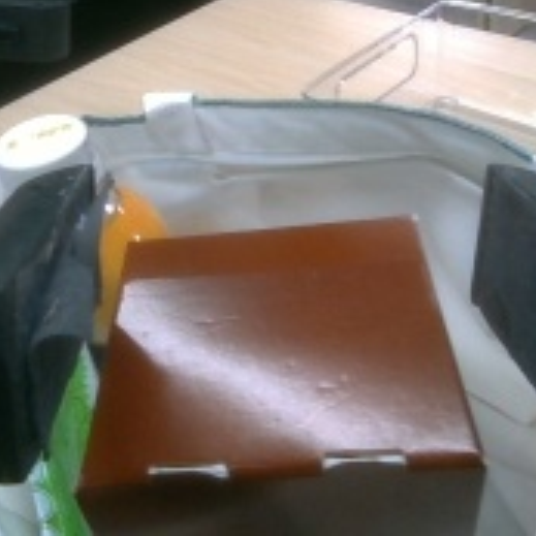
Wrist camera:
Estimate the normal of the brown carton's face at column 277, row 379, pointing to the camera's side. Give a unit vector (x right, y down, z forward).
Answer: [-0.10, -0.70, -0.70]
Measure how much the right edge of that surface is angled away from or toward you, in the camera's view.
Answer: 6 degrees toward me
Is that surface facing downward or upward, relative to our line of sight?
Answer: upward
